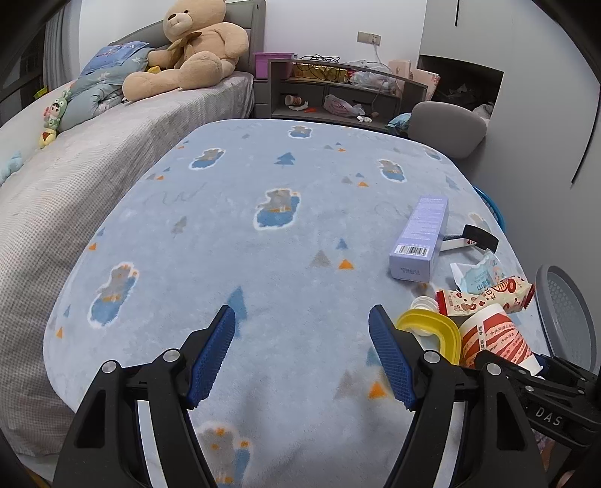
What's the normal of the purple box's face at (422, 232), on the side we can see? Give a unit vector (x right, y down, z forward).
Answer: x=-0.33, y=-0.82, z=-0.47
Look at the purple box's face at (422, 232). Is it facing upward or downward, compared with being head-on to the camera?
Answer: Upward
